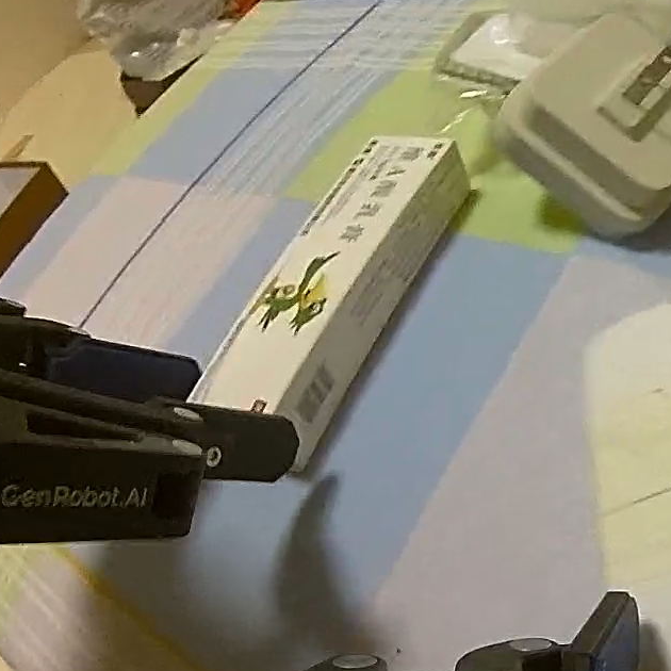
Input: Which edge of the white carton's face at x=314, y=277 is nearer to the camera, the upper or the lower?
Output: lower
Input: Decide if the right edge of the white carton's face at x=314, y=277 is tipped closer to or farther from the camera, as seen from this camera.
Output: closer
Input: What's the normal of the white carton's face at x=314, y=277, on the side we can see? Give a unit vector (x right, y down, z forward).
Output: (-0.43, -0.61, -0.66)
